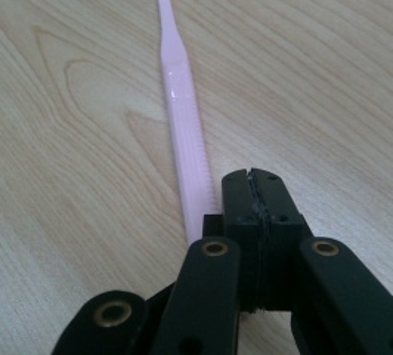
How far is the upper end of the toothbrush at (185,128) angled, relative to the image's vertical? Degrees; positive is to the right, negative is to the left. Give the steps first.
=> Ends: upper (164,0); lower (205,242)
Result: -10
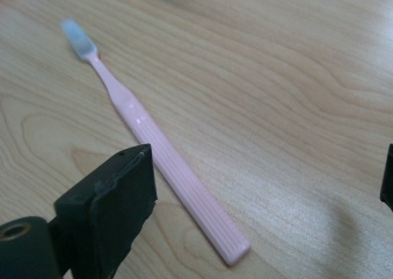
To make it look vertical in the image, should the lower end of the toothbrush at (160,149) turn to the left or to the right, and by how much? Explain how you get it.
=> Ends: lower (241,257); upper (64,20)
Result: turn it 37 degrees to the left
